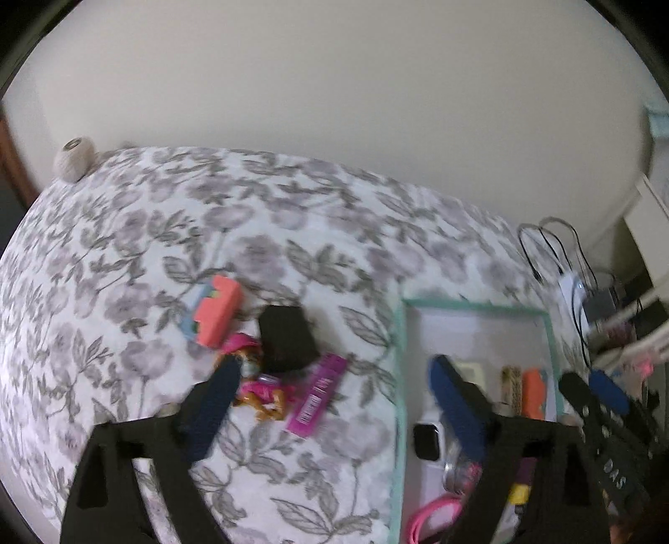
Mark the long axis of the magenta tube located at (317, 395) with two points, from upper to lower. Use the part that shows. (336, 355) and (297, 435)
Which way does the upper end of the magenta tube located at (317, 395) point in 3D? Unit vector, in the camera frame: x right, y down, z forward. [0.41, -0.74, 0.53]
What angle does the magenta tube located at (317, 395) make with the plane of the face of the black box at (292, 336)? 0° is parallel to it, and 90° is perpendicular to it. 19°
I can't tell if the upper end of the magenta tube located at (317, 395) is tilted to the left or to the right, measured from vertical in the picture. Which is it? Right
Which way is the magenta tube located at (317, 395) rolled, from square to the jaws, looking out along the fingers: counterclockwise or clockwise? CW
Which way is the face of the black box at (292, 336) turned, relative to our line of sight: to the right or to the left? Right
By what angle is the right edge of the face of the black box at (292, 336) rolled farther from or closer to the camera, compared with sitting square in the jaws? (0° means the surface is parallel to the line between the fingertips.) Farther by 25°
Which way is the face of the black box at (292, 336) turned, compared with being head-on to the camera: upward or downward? Up
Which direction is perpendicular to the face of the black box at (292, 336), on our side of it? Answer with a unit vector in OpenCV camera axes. [0.44, -0.64, -0.63]
